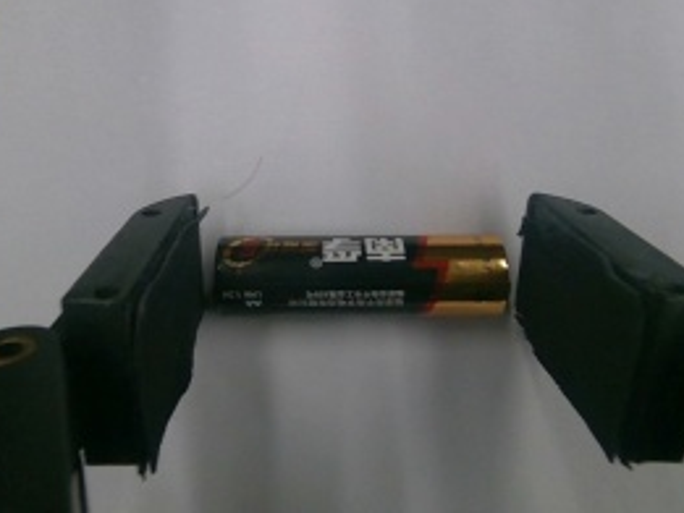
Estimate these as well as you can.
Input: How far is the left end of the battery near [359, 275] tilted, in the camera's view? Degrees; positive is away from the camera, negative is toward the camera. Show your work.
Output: Ends: left [214, 274]; right [509, 276]
Axis, right to left (right, down, forward): [-1.00, -0.01, -0.05]
Result: -5
